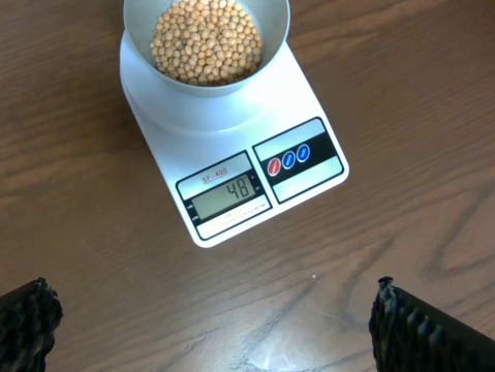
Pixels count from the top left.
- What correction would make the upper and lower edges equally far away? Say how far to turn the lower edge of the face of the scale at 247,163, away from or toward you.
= Turn it away from me by 8°.
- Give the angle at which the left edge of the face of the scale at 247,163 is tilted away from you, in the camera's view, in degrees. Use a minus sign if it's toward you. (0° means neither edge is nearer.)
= -10
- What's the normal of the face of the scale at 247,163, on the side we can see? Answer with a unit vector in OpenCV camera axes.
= x=0.18, y=-0.07, z=-0.98
